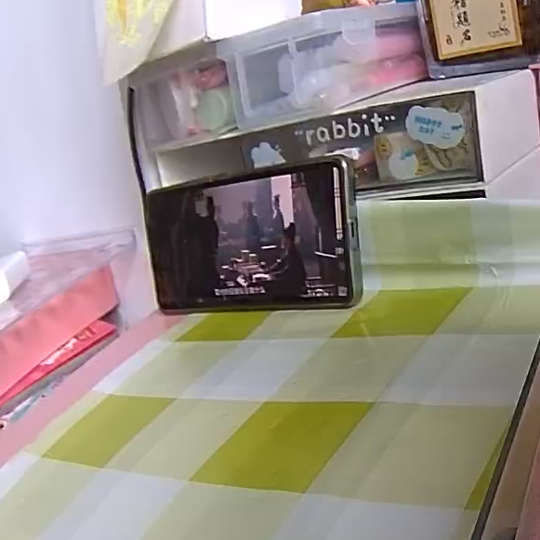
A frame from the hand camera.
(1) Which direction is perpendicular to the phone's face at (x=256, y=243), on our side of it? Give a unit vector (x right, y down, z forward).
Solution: x=-0.64, y=0.16, z=-0.75
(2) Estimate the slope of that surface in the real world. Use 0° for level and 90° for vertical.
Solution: 77 degrees
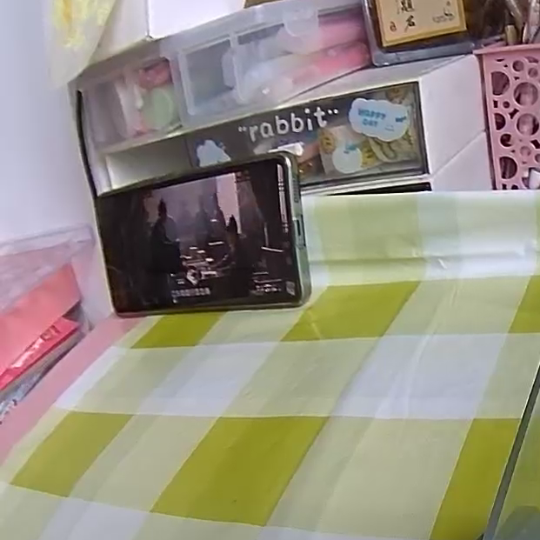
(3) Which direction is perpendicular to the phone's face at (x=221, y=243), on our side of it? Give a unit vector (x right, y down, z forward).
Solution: x=-0.58, y=0.22, z=-0.78
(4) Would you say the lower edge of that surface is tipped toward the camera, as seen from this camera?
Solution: no
